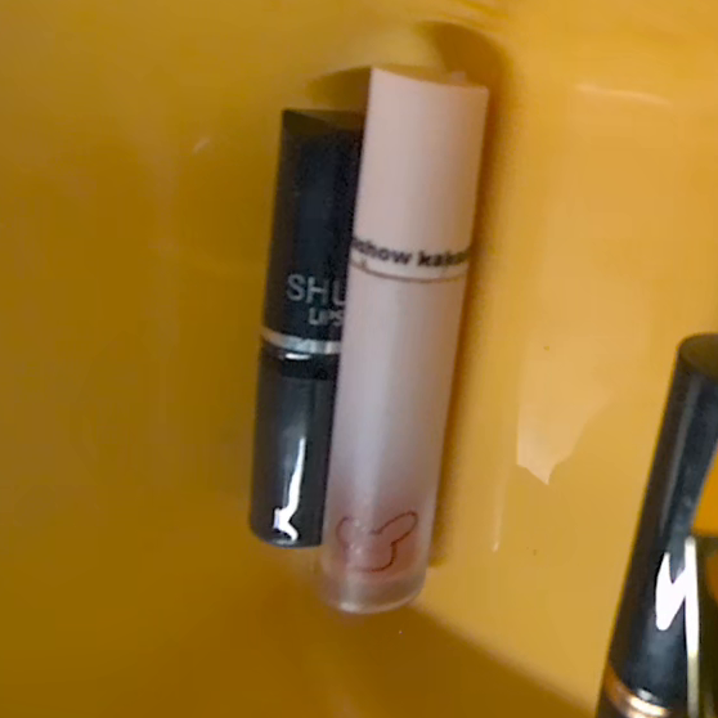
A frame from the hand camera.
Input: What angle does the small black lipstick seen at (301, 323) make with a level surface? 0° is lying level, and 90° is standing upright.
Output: 1 deg
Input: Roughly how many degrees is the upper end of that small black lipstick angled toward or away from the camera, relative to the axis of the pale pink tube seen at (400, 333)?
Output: away by 4 deg
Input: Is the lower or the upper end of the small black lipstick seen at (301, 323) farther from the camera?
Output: lower
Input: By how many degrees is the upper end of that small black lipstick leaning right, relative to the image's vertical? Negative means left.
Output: 5
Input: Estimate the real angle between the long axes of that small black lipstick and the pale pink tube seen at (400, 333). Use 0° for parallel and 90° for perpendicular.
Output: 4 deg
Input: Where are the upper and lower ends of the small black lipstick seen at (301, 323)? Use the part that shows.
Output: (319, 108) and (282, 548)
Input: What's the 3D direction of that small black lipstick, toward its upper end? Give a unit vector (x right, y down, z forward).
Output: [0.07, -0.94, -0.33]
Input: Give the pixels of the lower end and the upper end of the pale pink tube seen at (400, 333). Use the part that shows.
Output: (367, 612) and (431, 71)
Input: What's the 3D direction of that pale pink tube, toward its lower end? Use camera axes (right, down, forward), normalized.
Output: [-0.08, 0.92, 0.39]
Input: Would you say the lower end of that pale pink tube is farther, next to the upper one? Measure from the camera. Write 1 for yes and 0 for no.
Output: 1
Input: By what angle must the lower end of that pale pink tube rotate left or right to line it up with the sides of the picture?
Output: turn it right by 7 deg
